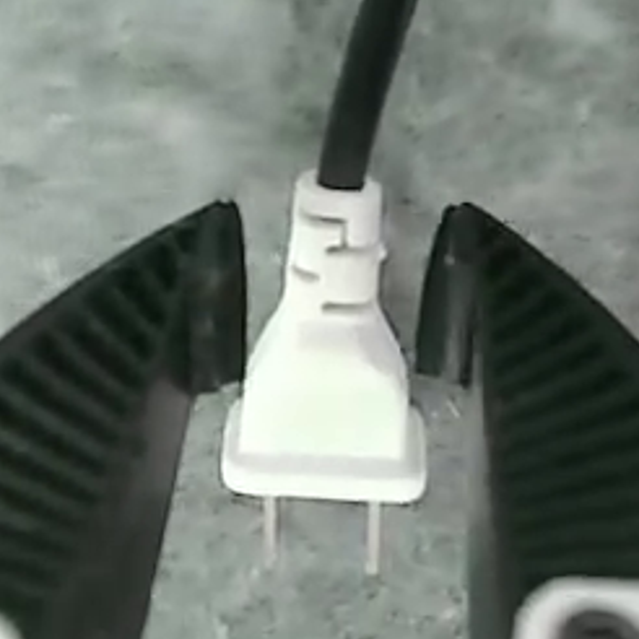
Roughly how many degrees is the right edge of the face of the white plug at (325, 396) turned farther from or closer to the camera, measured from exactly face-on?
5° closer to the camera
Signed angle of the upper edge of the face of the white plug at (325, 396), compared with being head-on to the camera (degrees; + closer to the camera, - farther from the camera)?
23
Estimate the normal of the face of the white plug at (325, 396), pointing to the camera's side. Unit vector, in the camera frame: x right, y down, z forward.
[-0.08, 0.34, -0.94]
